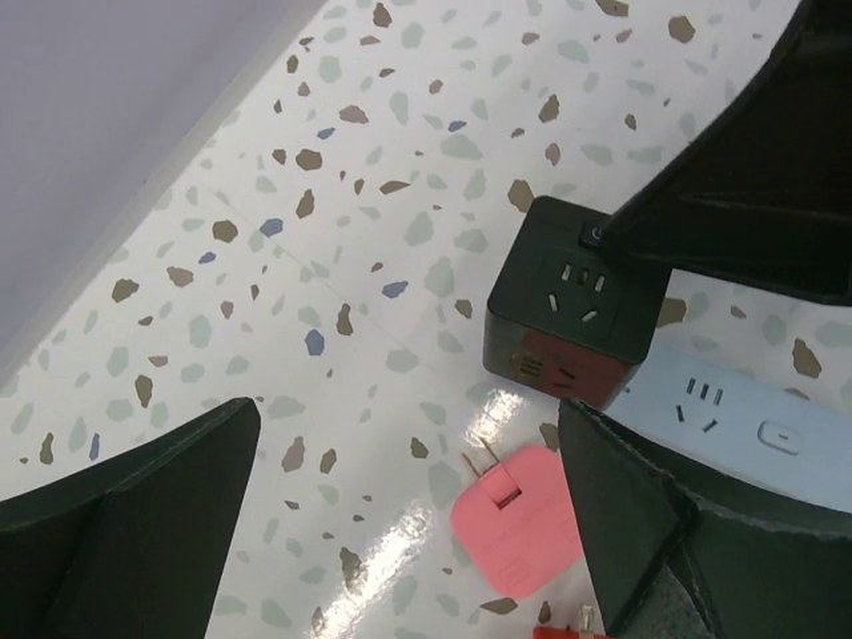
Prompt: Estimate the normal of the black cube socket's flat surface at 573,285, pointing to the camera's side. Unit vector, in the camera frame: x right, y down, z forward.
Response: [-0.23, -0.26, -0.94]

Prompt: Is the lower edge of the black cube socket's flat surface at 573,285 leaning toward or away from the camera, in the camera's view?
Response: Toward

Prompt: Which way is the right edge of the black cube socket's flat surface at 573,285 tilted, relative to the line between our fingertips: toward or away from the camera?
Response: Toward

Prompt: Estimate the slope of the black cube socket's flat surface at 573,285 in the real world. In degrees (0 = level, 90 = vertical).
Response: 4 degrees

